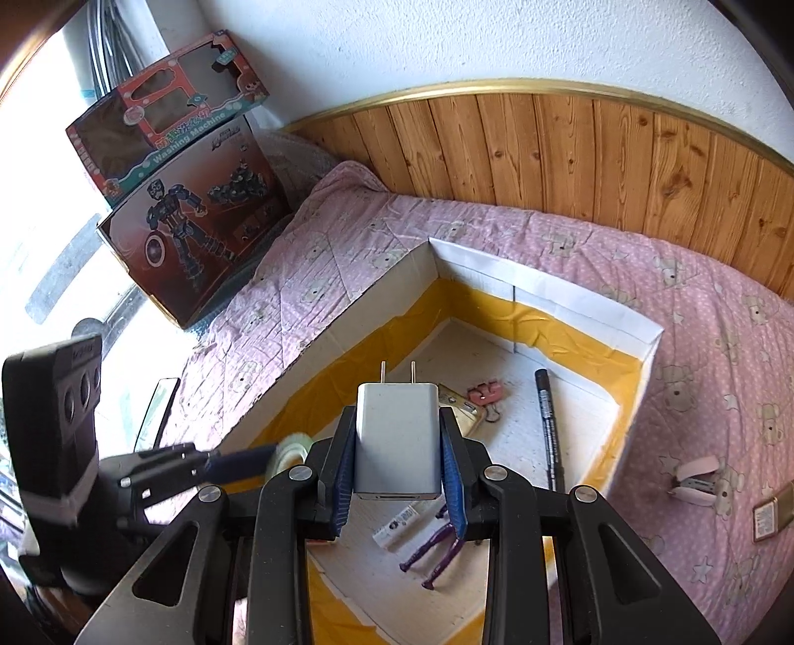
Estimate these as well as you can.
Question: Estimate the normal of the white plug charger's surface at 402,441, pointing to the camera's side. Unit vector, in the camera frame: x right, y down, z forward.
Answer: (-0.08, -0.57, -0.82)

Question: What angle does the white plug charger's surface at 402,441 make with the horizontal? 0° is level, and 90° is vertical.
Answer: 14°

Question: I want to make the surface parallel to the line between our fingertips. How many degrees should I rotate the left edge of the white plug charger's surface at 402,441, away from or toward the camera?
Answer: Turn it toward the camera by 5°

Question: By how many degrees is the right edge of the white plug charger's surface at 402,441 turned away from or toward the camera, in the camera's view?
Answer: Toward the camera by 4°

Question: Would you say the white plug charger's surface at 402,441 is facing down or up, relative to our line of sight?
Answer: Up

